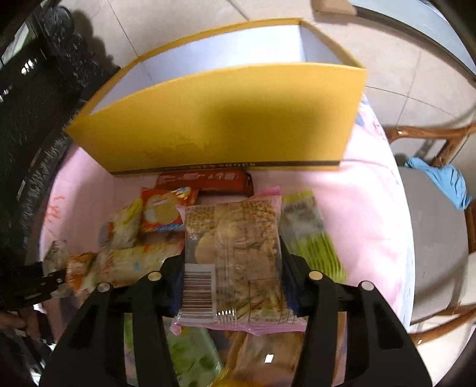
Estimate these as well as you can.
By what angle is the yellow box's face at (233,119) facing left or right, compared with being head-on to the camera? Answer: 9 degrees left
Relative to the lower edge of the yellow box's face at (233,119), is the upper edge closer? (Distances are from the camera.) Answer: yep
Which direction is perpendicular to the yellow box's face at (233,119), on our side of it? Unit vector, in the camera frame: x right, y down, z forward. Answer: [-0.11, 0.89, -0.44]
